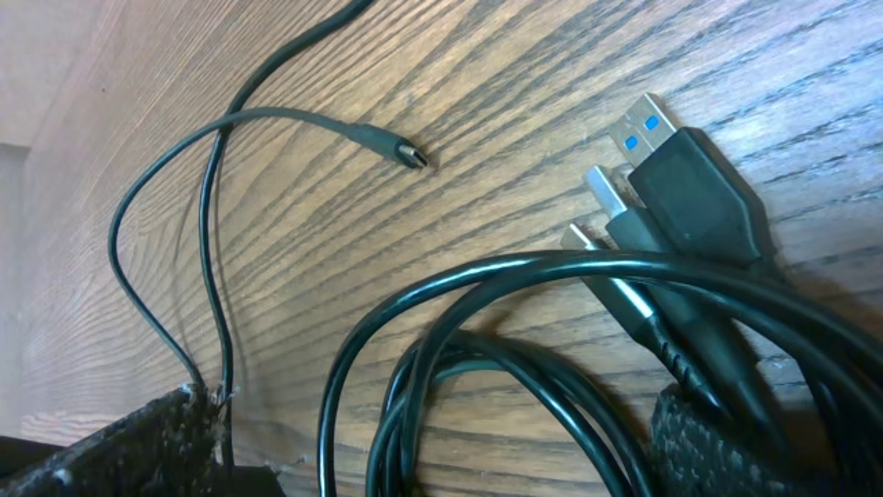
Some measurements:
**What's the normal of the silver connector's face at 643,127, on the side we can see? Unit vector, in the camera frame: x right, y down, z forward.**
[-0.65, -0.03, -0.76]

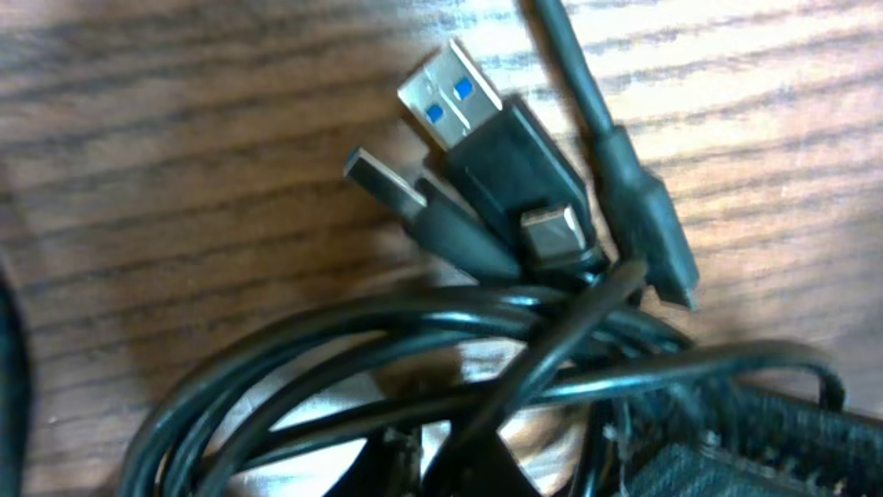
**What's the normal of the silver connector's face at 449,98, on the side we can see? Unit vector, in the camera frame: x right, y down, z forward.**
[0.05, 0.24, -0.97]

